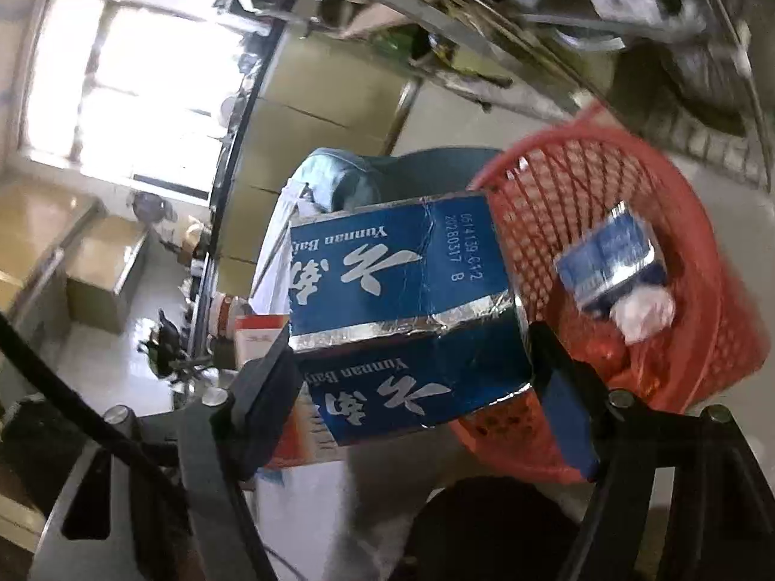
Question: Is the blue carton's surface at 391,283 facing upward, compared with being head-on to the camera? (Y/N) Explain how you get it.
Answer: Normal (right, down, forward): (-0.13, -0.41, -0.90)
Result: Y

